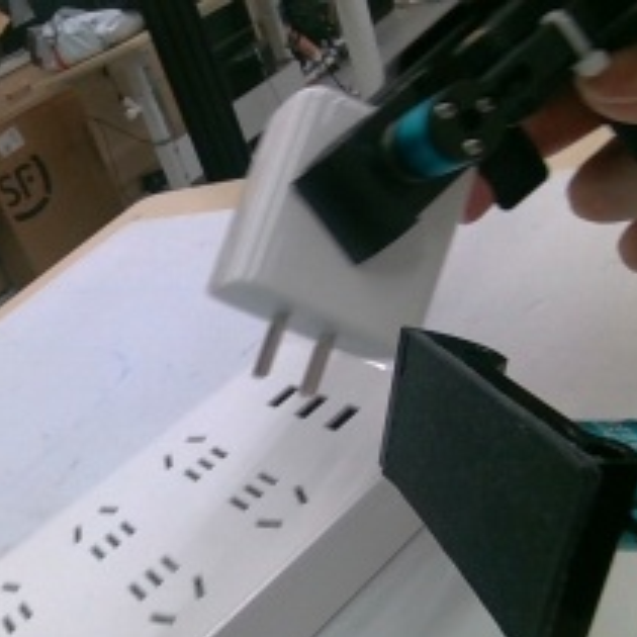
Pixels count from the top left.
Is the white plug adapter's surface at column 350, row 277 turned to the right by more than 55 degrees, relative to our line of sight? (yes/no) No
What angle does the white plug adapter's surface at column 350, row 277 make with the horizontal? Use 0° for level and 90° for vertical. 75 degrees
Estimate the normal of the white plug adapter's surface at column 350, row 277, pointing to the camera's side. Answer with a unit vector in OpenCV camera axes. x=0.50, y=0.03, z=-0.86
